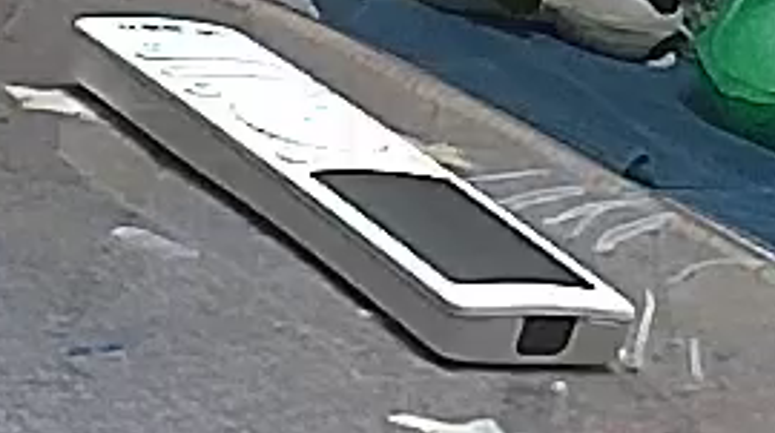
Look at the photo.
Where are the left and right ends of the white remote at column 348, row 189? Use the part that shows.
column 82, row 14 and column 603, row 376

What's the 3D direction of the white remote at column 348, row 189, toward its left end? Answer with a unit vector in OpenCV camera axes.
x=-0.57, y=-0.39, z=0.72

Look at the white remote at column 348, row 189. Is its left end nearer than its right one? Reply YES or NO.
NO

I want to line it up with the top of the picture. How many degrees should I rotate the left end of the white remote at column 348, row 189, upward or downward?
turn it down by 35°

